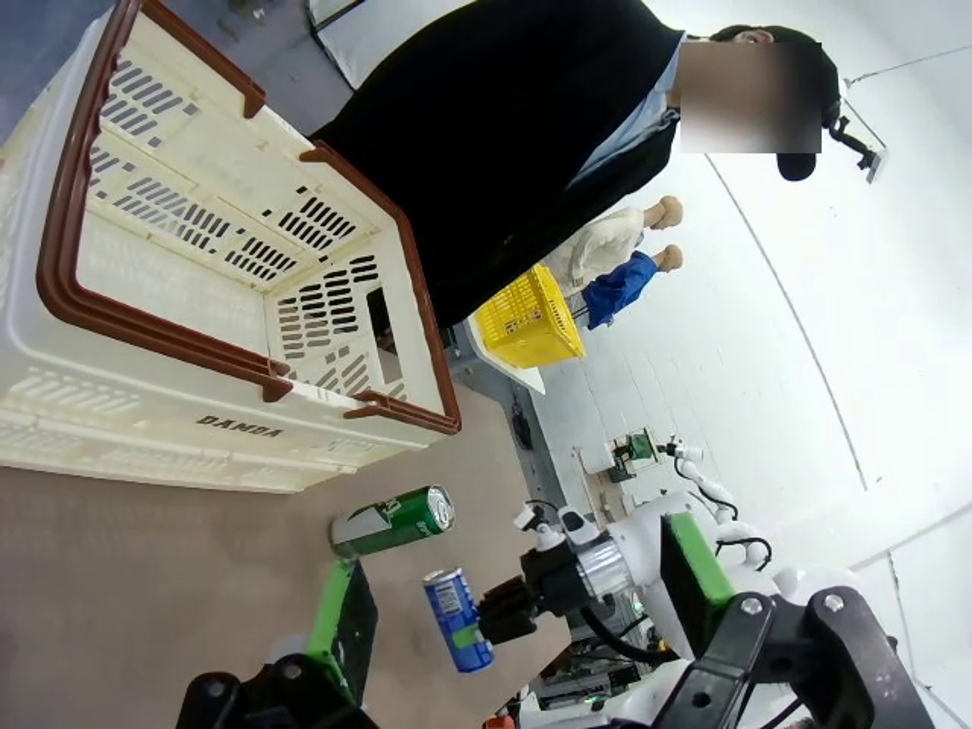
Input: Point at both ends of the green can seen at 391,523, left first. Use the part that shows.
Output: 331,542 and 451,502
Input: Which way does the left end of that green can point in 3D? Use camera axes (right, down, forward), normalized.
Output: (-0.89, 0.39, 0.25)
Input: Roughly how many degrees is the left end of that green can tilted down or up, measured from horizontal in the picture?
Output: 18 degrees down.
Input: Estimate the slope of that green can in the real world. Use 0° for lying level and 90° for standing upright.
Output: 87 degrees.
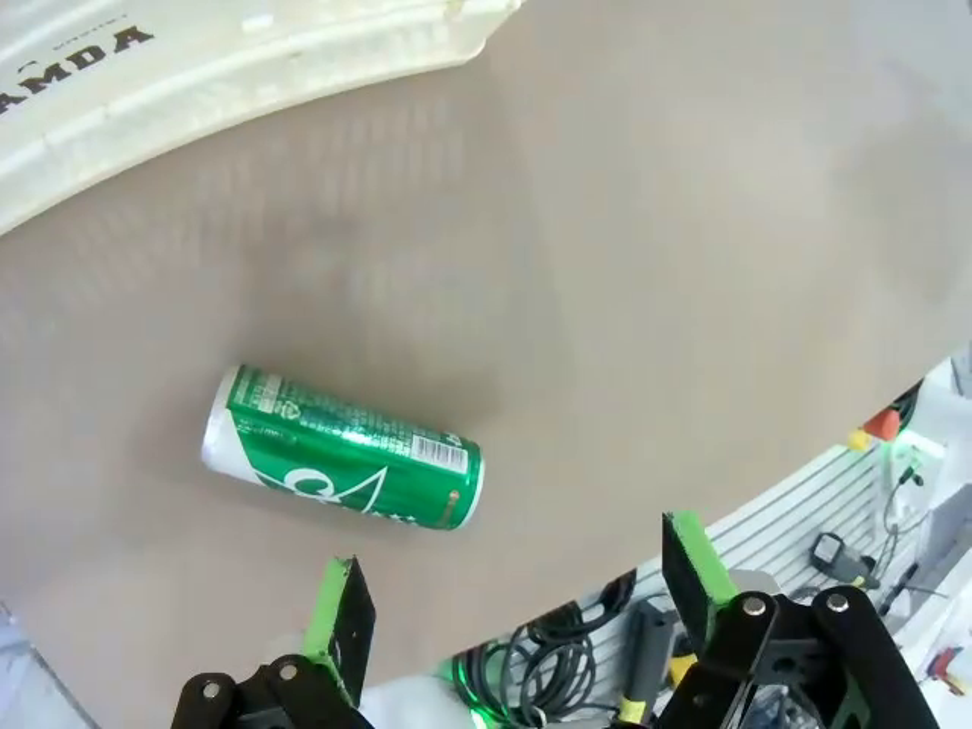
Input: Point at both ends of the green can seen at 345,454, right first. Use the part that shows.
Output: 479,496 and 213,406
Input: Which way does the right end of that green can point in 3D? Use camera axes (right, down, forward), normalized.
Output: (0.87, 0.35, 0.35)
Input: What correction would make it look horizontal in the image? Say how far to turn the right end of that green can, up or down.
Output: Turn it 19 degrees up.
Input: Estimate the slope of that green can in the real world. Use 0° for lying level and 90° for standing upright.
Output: 0 degrees.
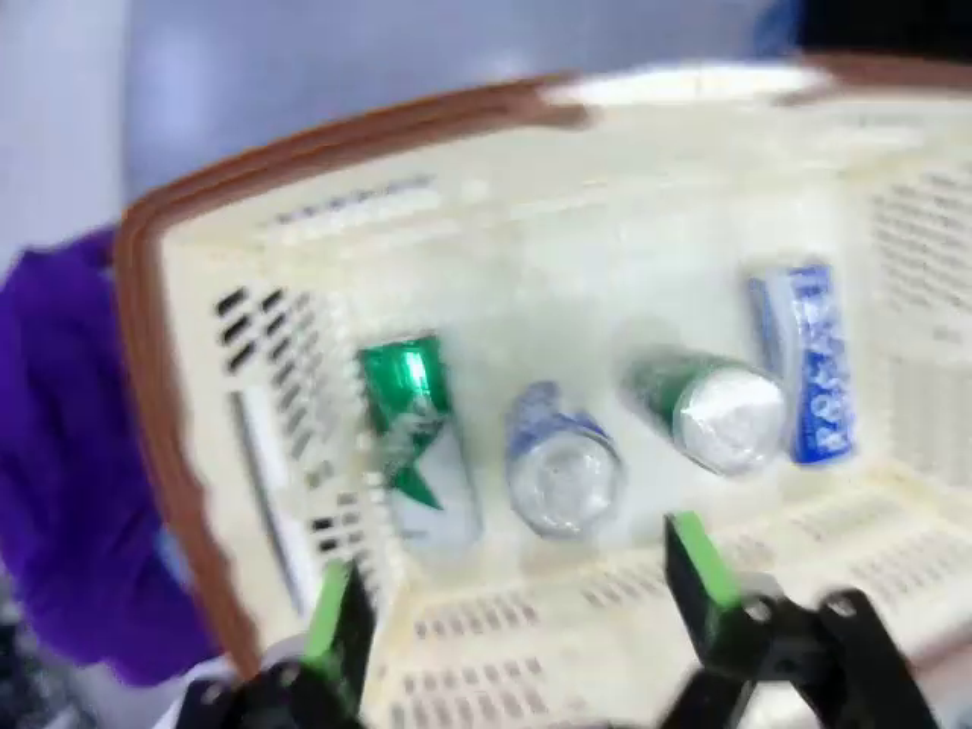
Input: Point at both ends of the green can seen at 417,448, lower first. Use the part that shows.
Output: 442,554 and 395,341
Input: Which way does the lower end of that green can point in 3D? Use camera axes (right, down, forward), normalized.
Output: (0.17, 0.97, 0.20)
